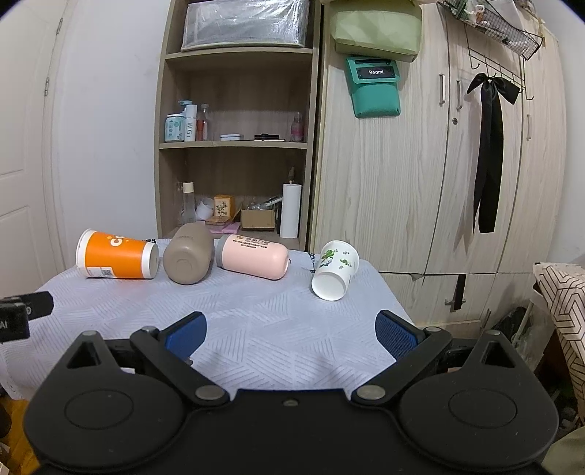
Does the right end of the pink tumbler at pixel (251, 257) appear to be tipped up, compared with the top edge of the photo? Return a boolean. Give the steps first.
Ends: right (288, 267); left (214, 247)
Result: false
